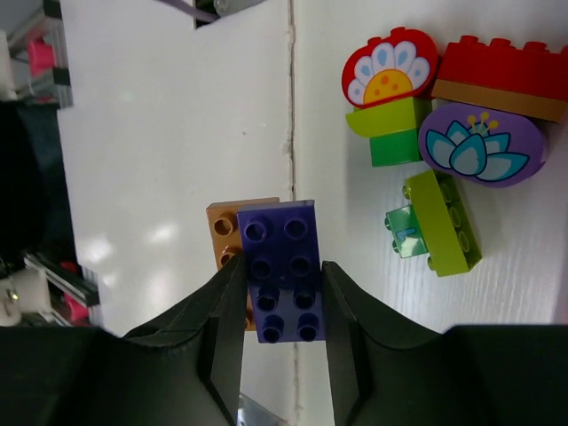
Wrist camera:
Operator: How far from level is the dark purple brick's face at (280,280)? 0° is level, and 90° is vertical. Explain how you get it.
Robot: Normal (right, down, forward): (-0.12, 0.25, -0.96)
Up: (-0.66, 0.15, -0.74)
Result: 35°
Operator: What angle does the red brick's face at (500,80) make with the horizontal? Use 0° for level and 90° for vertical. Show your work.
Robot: Normal (right, down, forward): (-0.66, 0.12, -0.74)
Up: (-0.66, 0.15, -0.74)
Result: 2°
